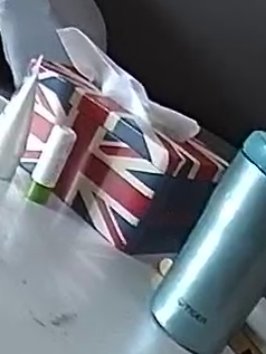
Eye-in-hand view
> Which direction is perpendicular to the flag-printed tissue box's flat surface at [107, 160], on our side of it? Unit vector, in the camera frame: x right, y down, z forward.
x=-0.53, y=-0.01, z=-0.85
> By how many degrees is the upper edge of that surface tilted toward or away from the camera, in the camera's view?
away from the camera by 2°
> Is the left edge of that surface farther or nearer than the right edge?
farther
